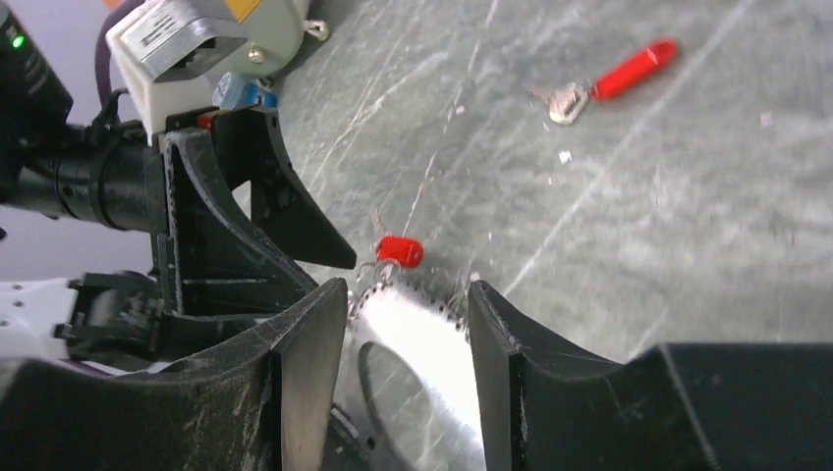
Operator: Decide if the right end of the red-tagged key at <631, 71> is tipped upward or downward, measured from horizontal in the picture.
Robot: upward
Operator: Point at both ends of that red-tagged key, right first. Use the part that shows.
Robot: <675, 42> and <592, 97>
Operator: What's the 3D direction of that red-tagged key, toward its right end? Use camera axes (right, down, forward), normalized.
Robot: [0.74, -0.47, -0.47]
